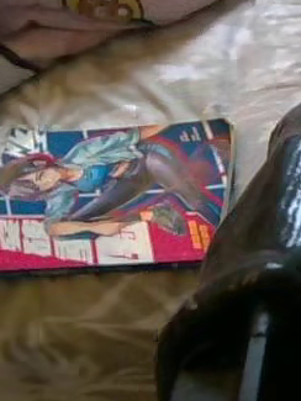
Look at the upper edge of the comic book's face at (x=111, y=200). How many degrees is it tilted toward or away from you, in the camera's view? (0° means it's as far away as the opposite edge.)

36 degrees away

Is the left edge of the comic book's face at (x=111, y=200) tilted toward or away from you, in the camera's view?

away

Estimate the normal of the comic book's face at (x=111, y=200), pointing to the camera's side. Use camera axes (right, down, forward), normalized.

(-0.34, -0.54, -0.77)

